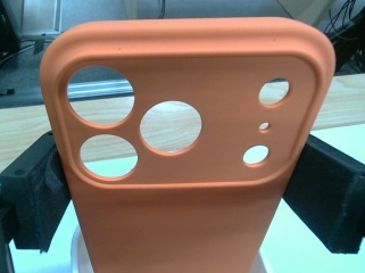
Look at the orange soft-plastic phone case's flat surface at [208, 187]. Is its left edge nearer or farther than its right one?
nearer
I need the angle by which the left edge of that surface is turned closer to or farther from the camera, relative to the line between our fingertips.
0°
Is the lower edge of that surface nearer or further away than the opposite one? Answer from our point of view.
further away
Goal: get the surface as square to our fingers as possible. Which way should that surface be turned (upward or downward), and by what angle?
turn it upward by 13°
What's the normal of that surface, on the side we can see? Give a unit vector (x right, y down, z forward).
x=0.13, y=0.51, z=-0.85
